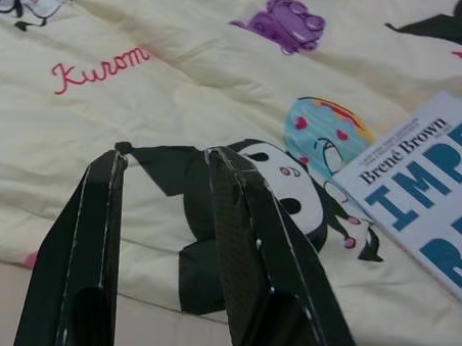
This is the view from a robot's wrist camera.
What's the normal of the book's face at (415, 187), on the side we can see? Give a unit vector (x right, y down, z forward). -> (-0.10, -0.34, -0.93)
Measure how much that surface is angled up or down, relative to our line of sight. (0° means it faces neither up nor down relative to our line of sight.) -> Up by 20°.
